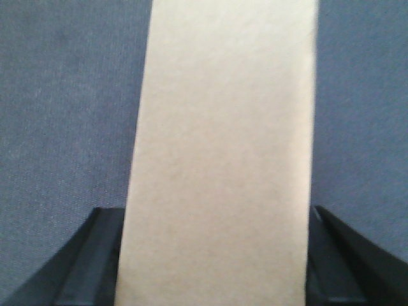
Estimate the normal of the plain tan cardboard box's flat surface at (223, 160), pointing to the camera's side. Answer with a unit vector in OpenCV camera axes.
(-0.09, -0.14, -0.99)
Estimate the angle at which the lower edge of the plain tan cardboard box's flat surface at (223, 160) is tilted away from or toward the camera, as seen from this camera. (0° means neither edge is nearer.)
Toward by 7°
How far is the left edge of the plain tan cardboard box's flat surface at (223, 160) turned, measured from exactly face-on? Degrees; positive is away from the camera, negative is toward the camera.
2
